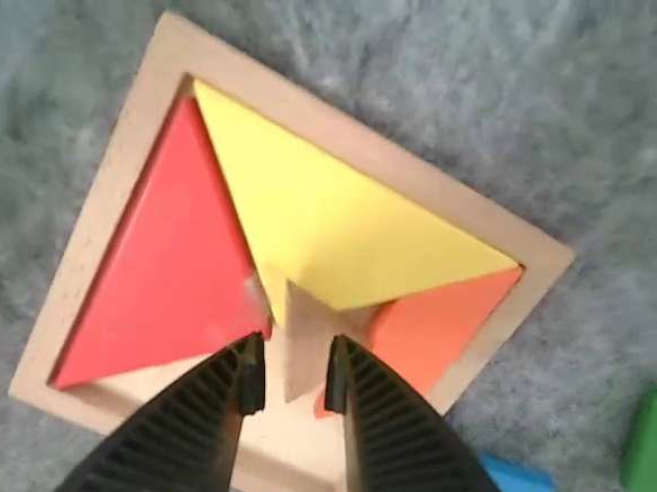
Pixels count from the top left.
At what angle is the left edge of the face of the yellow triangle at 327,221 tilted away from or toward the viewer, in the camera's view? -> 3 deg toward the viewer
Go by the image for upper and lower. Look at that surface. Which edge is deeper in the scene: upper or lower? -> the lower edge
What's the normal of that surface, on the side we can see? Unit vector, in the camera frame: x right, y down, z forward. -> x=0.04, y=0.35, z=-0.93
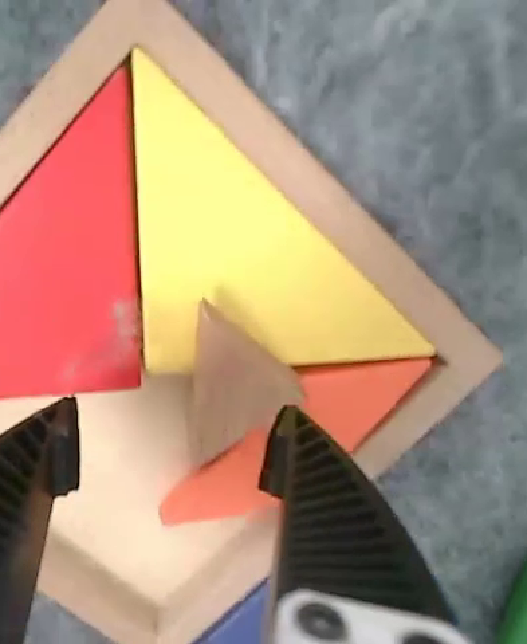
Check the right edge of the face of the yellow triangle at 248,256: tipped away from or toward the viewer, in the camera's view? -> away from the viewer
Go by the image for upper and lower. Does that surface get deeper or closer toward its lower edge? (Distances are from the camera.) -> deeper
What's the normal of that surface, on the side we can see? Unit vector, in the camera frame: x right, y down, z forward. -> x=0.27, y=0.29, z=-0.92
